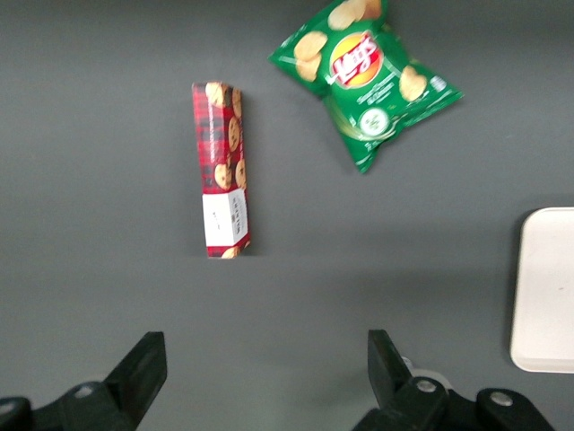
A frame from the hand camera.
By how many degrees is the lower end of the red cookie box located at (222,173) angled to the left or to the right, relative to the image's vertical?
4° right
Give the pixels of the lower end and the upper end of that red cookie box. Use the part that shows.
(228,258) and (216,82)
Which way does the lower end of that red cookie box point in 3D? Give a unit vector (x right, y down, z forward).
(0.04, 0.99, 0.16)
